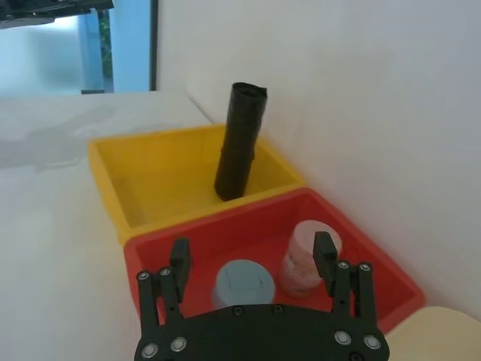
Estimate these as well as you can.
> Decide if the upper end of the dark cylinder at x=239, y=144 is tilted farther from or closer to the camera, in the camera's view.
closer
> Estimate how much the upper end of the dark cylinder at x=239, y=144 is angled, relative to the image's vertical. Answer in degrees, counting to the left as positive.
-12
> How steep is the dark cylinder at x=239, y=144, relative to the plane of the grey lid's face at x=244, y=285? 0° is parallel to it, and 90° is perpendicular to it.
85 deg
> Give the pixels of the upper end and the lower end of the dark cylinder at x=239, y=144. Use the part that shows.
x=252, y=84 and x=227, y=201
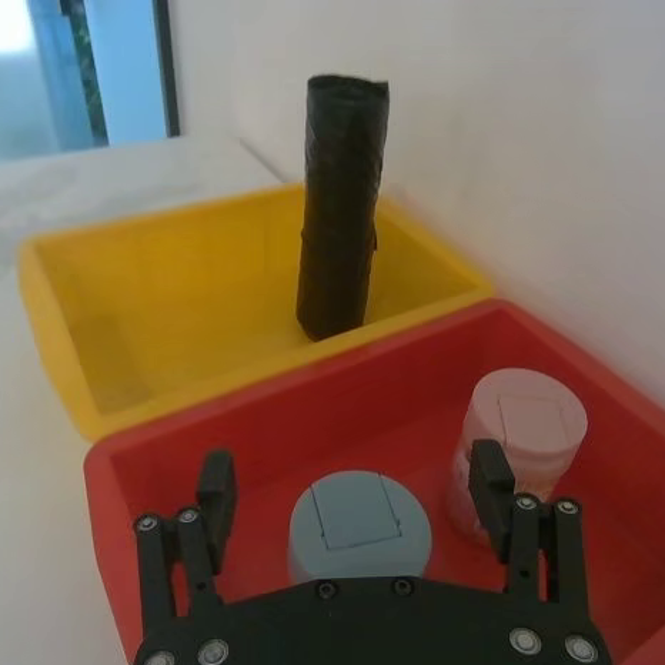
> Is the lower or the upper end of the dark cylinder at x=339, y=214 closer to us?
upper
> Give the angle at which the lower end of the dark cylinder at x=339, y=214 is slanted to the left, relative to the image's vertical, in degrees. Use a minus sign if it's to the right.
5
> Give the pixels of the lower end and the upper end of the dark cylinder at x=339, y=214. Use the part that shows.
x=327, y=340 and x=351, y=77
